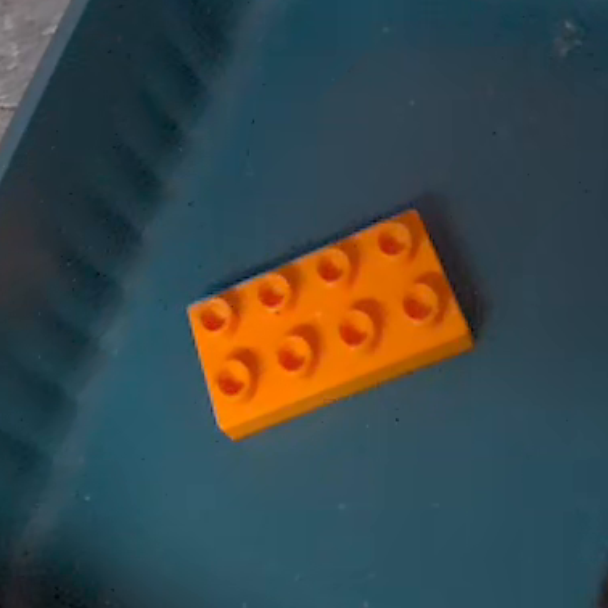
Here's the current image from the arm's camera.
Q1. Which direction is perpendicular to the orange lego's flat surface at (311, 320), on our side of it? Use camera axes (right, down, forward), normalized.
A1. (-0.28, -0.29, -0.91)

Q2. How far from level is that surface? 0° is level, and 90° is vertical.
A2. 2°

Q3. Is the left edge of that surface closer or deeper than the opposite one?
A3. deeper

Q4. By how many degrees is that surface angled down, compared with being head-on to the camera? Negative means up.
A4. -17

